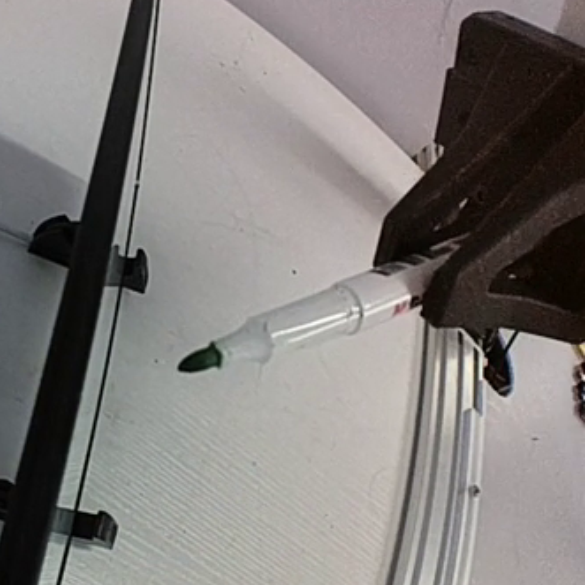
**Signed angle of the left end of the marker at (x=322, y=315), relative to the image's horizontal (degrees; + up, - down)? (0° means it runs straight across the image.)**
-22

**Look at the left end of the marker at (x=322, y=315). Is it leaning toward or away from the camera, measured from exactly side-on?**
Toward.

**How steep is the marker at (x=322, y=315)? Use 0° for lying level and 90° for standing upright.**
19 deg.

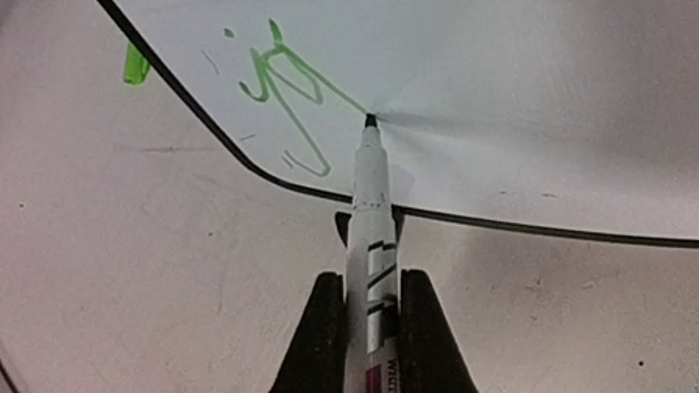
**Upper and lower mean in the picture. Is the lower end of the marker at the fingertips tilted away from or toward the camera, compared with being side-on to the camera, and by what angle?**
45 deg toward.

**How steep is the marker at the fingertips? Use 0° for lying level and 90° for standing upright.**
36 deg.

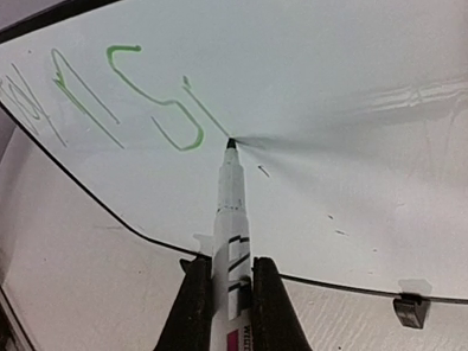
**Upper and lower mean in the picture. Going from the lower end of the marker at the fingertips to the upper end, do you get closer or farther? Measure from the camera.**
Farther.

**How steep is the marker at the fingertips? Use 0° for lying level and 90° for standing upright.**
32 deg.

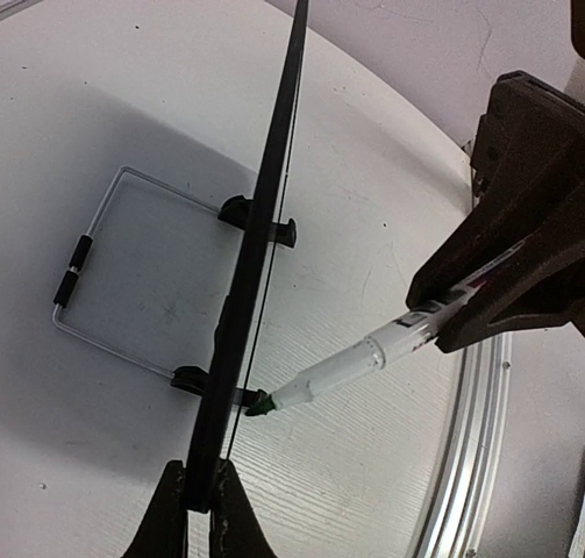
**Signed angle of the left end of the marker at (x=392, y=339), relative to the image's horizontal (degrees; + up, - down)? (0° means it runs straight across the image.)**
-32

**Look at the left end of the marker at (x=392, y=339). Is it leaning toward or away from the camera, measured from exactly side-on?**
Toward.

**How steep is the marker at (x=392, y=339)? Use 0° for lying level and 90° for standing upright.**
23 deg.

